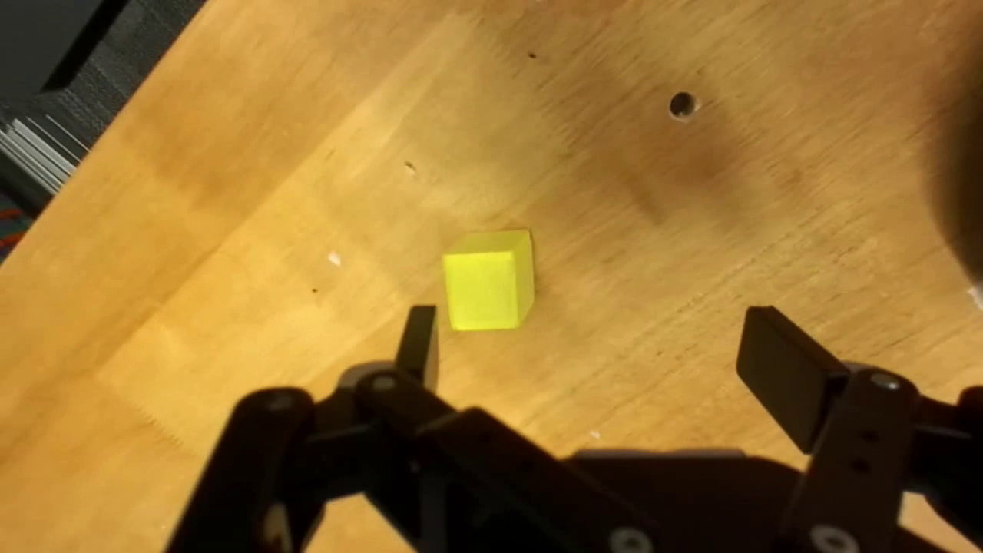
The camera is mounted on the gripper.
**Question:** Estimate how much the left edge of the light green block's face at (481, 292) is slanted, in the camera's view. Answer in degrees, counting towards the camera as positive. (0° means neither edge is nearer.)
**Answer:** -7

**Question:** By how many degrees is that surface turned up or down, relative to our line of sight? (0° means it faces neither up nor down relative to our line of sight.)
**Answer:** down by 25°

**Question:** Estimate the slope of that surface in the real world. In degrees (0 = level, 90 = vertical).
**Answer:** 1°

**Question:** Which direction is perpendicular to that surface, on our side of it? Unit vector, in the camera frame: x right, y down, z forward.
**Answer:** (-0.10, 0.39, -0.92)

